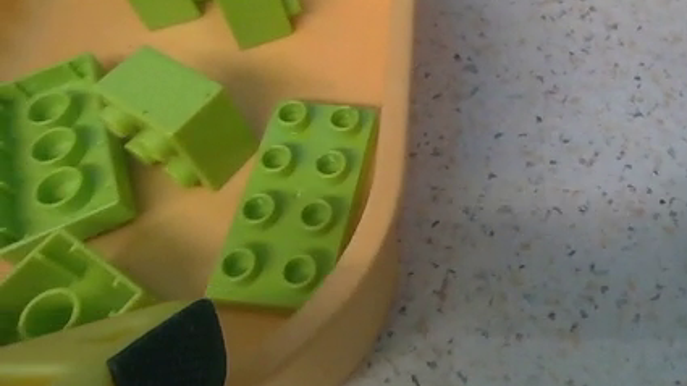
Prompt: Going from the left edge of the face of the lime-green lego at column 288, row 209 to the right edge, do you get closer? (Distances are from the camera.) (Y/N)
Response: Y

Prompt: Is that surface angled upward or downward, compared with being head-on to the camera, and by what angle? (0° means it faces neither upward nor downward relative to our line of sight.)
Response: Up by 27°.

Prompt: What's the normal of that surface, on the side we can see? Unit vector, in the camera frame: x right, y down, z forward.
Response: (-0.17, -0.46, -0.87)

